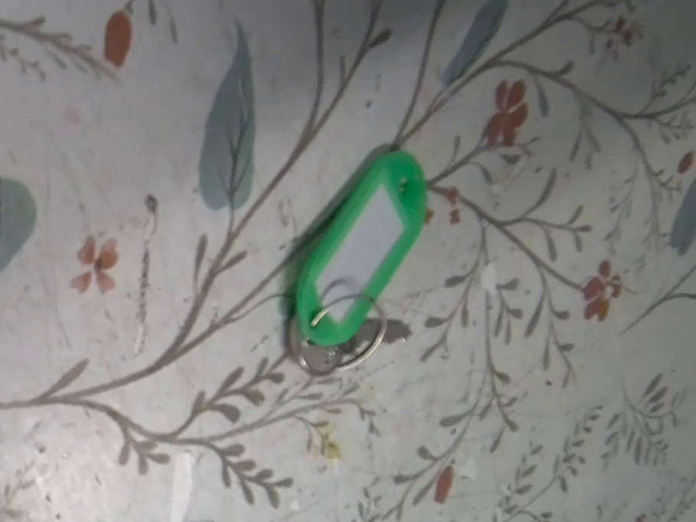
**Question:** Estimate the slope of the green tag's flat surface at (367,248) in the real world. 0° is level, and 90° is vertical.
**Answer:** 2°

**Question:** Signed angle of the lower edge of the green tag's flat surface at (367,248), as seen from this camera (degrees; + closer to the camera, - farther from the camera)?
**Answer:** 0

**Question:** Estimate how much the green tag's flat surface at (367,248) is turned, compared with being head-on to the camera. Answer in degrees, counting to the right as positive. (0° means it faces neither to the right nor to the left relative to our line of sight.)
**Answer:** 57

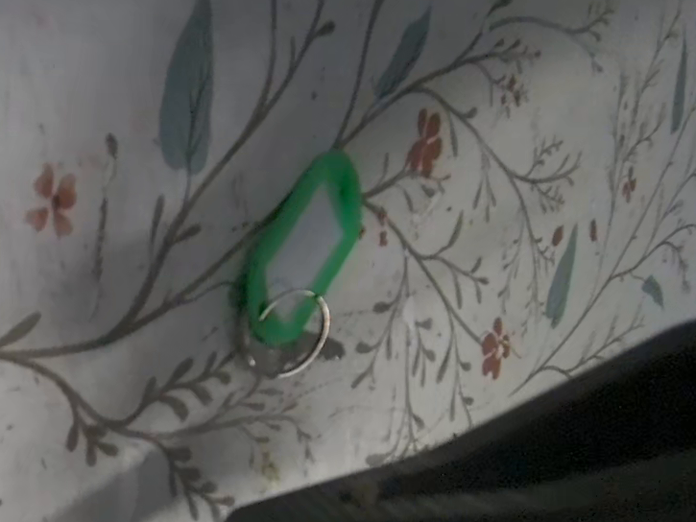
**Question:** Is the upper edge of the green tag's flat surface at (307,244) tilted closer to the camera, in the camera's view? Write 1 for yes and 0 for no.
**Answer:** 0

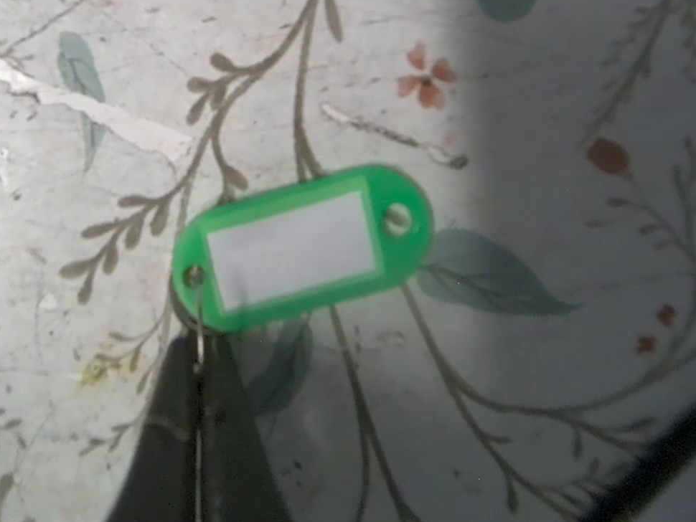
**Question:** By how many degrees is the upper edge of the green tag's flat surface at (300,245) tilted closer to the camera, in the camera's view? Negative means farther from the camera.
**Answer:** 23

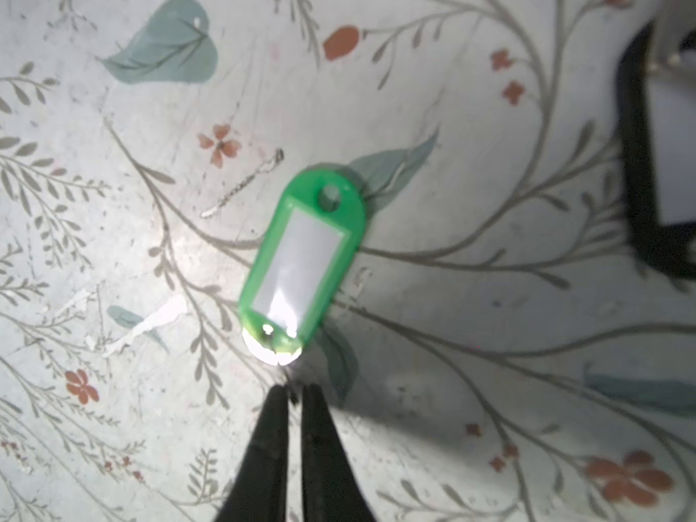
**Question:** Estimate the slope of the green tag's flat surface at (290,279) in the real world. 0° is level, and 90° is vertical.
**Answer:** 3°

